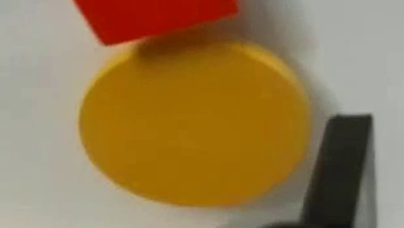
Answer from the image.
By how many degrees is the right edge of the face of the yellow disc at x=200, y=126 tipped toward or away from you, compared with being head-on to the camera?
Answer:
4° toward
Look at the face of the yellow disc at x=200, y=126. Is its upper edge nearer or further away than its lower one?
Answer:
nearer
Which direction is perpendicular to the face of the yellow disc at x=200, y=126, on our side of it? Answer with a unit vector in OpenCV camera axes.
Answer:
(-0.05, 0.65, -0.76)
